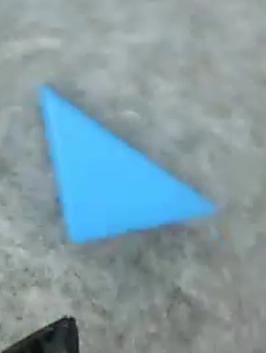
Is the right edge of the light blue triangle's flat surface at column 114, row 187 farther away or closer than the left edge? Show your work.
Normal (right, down, forward): [0.21, 0.15, -0.97]
Result: farther away
